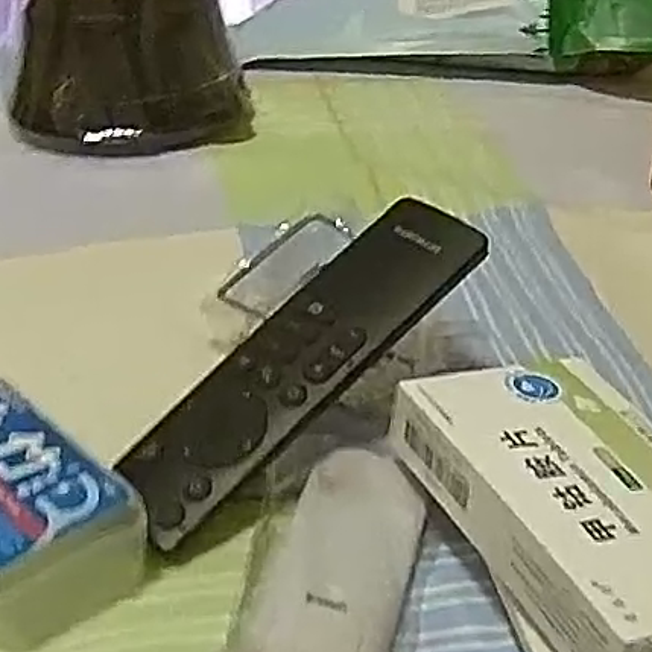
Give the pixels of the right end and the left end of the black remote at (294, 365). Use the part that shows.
(460, 211) and (131, 525)
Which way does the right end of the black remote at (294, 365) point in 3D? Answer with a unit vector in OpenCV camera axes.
[0.66, -0.63, 0.40]
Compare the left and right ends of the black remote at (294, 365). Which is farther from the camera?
The right end.
